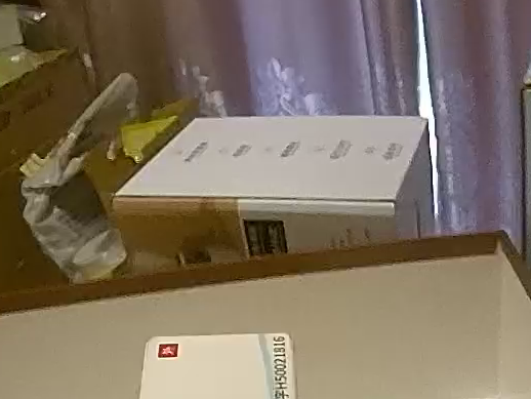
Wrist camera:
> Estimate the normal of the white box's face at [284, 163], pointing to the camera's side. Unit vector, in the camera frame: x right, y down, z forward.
(-0.16, -0.88, -0.45)
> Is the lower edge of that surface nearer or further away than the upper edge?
Nearer
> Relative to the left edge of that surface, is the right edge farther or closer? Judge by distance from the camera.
Closer
